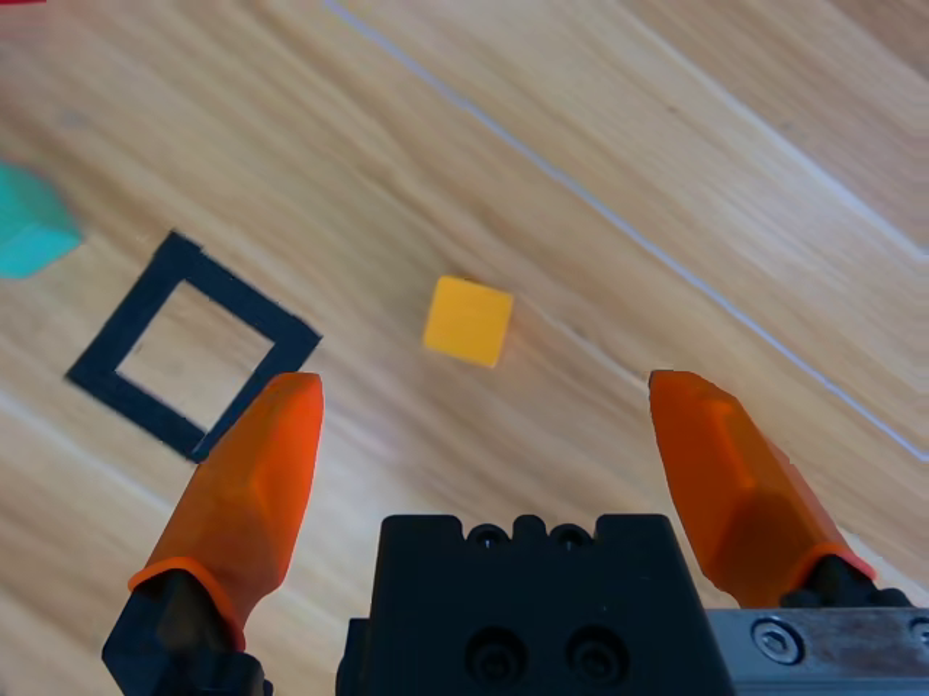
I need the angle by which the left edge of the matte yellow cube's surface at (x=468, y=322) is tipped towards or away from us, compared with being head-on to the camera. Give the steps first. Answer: Normal (right, down, forward): [0.03, 0.03, -1.00]
Result: Towards us by 2 degrees.
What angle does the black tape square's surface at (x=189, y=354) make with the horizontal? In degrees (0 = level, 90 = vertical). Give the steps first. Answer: Normal (right, down, forward): [0.06, 0.01, -1.00]
Up: [0.06, 0.01, -1.00]
Result: 0 degrees.
